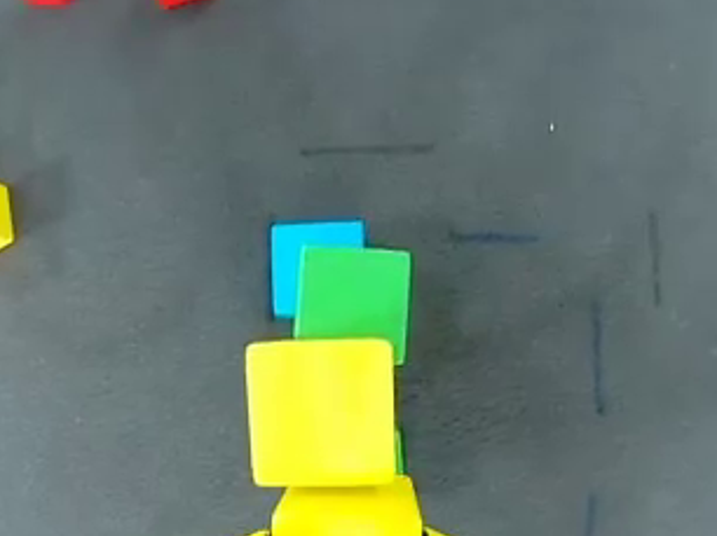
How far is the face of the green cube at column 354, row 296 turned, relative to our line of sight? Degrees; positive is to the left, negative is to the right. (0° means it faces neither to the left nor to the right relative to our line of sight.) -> 1
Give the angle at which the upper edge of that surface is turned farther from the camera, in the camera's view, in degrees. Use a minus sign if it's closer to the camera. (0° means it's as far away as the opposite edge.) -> 3
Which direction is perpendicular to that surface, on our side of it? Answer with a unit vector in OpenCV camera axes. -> (-0.01, -0.11, -0.99)
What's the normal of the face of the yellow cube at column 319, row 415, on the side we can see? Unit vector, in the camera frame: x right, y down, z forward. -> (0.00, -0.12, -0.99)
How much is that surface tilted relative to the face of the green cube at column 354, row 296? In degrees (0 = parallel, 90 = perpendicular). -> 1°
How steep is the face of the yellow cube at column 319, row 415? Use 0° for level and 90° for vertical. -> 1°
